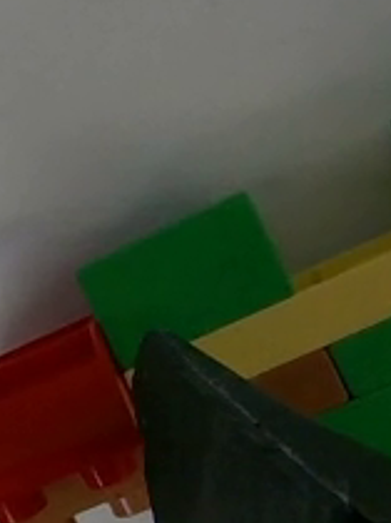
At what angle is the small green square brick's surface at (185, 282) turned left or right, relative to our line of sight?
0°.
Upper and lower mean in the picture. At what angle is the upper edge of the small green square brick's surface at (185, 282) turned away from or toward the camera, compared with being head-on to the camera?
4° away.
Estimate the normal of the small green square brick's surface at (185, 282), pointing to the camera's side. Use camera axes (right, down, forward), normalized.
(0.01, -0.09, -1.00)
